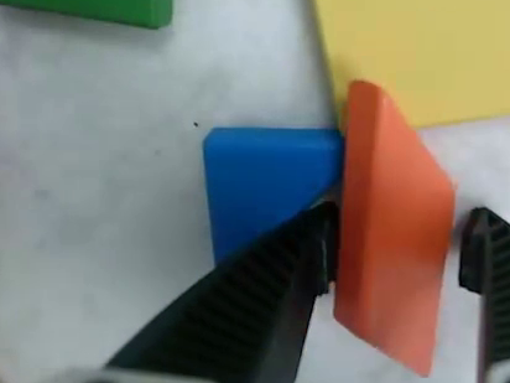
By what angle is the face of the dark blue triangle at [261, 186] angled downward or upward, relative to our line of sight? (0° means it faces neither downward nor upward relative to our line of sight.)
downward by 28 deg
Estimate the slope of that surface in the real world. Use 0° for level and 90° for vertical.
1 deg
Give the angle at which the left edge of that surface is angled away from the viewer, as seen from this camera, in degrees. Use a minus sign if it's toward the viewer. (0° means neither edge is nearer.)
15
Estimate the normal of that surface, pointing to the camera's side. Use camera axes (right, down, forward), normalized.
(-0.24, 0.47, -0.85)
